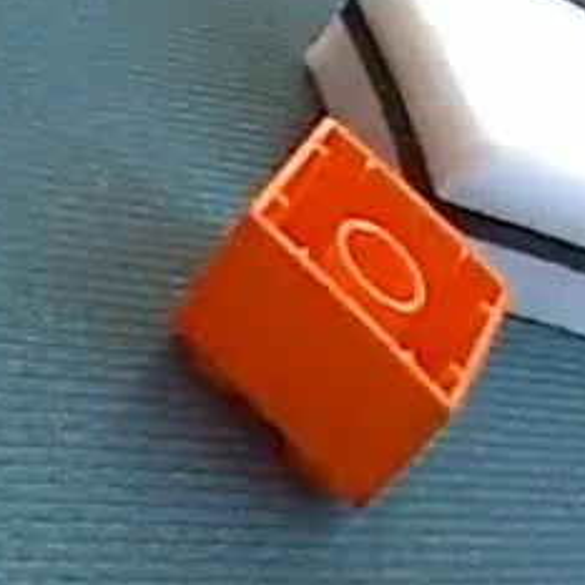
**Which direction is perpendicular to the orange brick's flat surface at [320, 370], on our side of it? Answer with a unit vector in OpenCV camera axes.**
(-0.34, 0.38, -0.86)

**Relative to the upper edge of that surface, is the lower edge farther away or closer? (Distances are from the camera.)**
Farther away.

